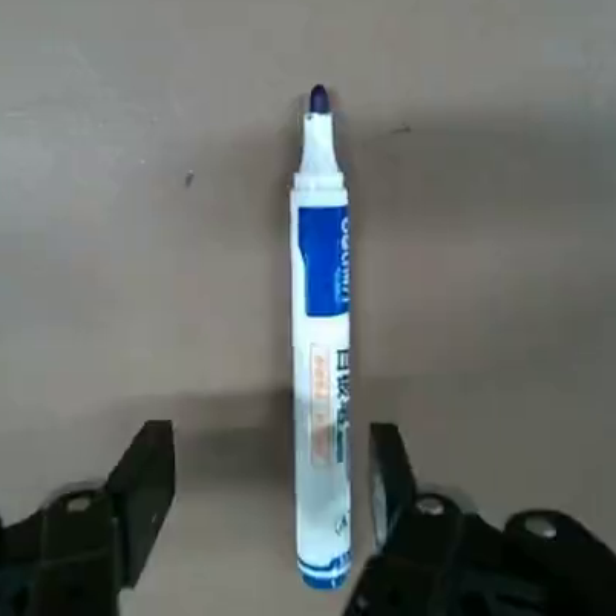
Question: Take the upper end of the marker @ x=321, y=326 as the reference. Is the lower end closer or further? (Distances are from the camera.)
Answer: further

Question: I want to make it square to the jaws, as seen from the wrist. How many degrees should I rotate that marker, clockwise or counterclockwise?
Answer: turn it clockwise by 1°

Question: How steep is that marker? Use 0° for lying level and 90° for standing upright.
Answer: 2°

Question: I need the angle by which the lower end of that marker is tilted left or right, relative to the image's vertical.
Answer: right by 1°

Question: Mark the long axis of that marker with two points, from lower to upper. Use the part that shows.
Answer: x=325, y=589 and x=317, y=86

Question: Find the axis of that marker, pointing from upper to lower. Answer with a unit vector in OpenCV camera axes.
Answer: [0.02, 0.98, 0.19]

